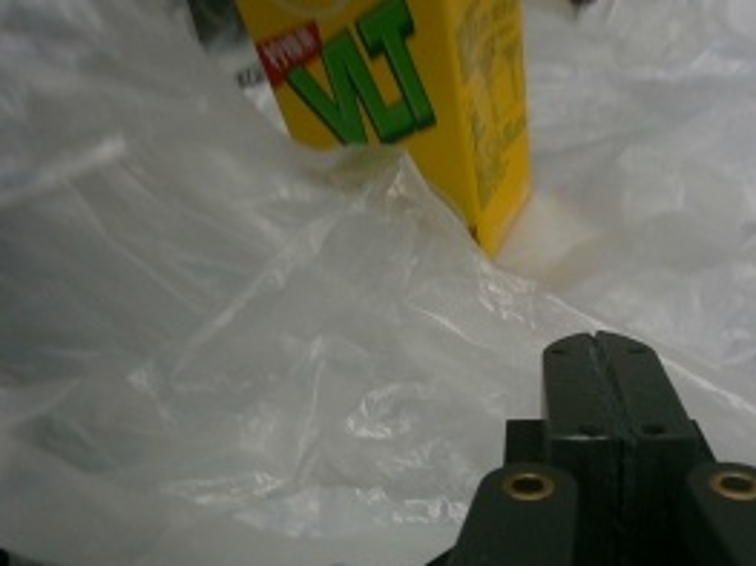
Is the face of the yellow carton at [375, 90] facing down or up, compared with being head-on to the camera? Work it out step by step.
Normal (right, down, forward): (-0.48, 0.67, -0.56)
Result: down
